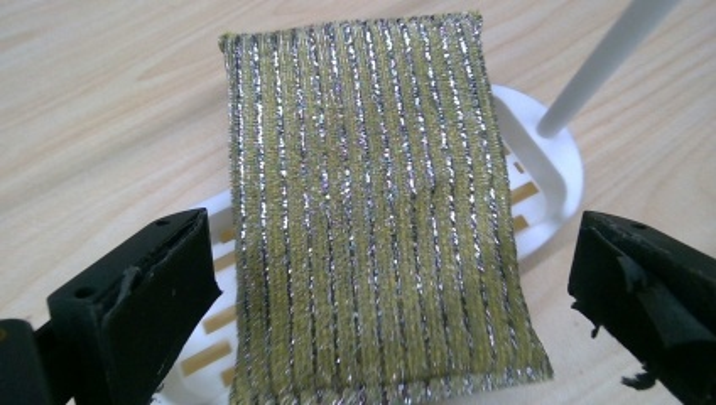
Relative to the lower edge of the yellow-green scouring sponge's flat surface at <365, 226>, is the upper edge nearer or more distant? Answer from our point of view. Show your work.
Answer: Normal (right, down, forward): x=-0.01, y=-0.26, z=-0.96
Result: More distant
